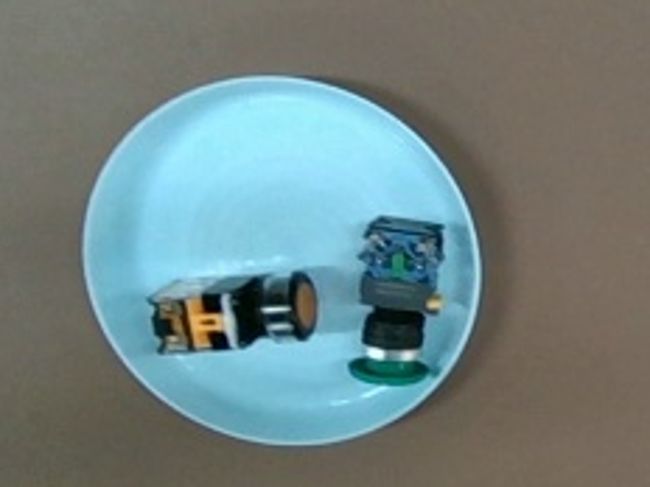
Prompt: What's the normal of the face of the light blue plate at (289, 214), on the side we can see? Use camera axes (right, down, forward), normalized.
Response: (-0.26, 0.22, -0.94)

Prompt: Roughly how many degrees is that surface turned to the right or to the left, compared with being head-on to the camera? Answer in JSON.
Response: {"direction": "left", "degrees": 17}

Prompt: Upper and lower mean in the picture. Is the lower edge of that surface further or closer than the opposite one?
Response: further

